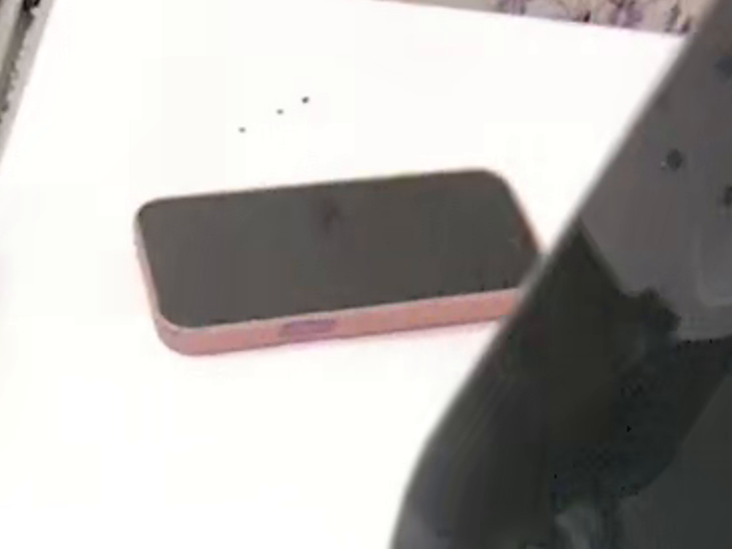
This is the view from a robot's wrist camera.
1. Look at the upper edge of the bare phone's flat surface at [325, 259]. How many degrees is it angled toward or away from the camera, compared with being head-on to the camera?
away from the camera by 52°
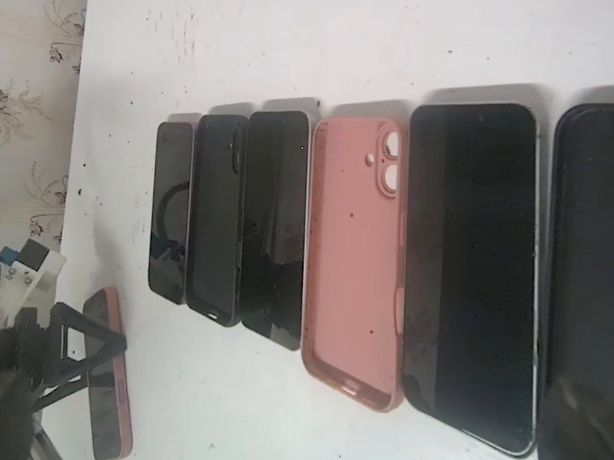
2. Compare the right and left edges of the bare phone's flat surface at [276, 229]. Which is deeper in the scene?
the left edge
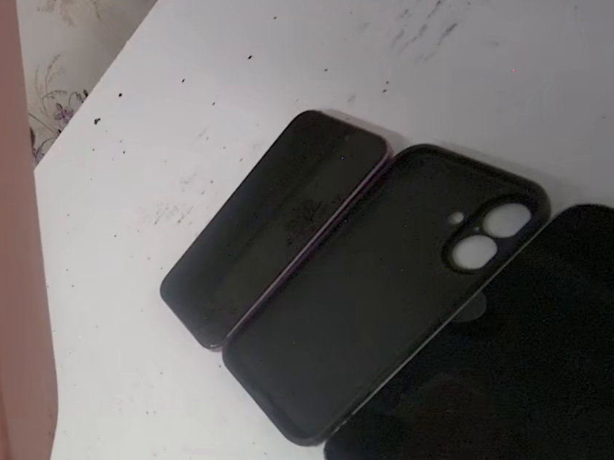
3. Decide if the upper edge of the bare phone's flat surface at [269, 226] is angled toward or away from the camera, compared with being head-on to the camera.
away from the camera
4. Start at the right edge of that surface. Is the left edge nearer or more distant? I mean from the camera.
more distant
